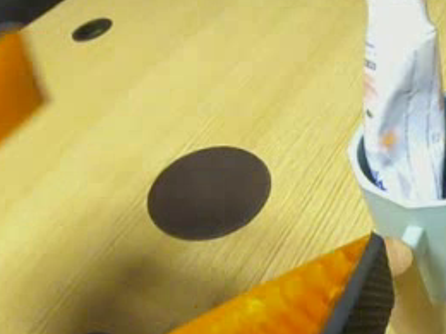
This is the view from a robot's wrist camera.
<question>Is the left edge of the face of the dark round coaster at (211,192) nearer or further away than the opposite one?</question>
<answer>Further away.</answer>
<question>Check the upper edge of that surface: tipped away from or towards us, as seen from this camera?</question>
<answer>Away from us.</answer>
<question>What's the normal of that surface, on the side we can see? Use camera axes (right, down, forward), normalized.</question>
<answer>(-0.32, -0.65, -0.69)</answer>
